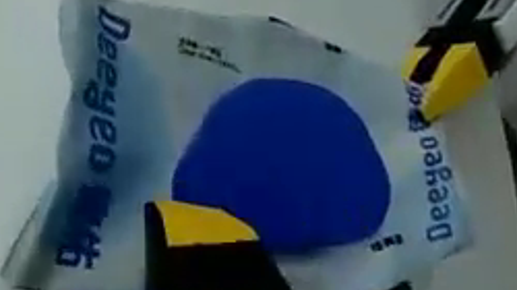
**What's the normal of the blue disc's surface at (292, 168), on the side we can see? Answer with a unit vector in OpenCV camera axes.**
(0.55, -0.31, -0.78)

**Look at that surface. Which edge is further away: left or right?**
Right.

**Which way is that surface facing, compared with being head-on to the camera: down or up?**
Up.

